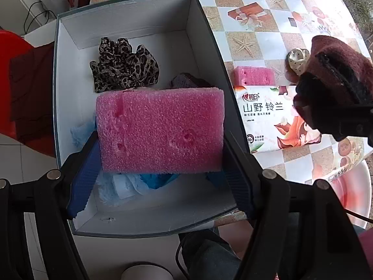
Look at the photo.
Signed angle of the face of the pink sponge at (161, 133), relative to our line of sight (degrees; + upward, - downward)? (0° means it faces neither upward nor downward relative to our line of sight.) -13
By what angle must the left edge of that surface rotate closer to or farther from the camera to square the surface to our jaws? Turn it 4° closer to the camera.
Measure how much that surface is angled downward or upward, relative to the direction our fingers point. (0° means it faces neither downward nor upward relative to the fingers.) 17° upward.
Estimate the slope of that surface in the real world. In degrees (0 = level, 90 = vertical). 18°.
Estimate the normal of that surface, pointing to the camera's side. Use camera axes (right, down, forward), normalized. x=0.07, y=0.25, z=-0.97
